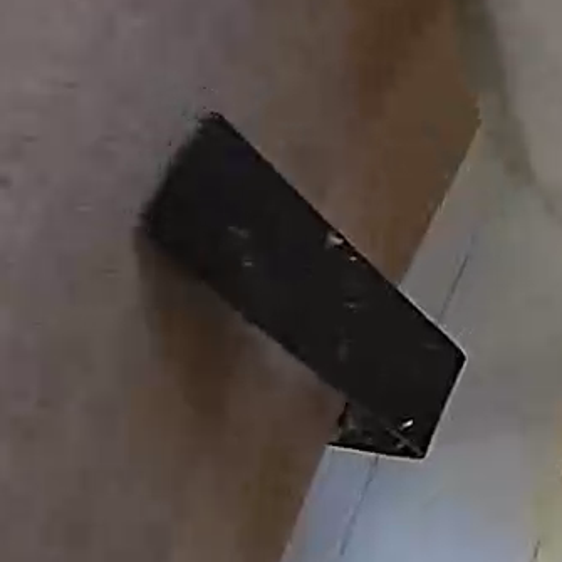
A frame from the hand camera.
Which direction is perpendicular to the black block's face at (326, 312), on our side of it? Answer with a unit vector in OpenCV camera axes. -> (0.59, 0.04, -0.81)
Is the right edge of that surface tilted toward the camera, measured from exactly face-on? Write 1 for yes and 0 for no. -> 0
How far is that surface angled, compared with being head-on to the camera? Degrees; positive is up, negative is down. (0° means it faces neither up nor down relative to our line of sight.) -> -4
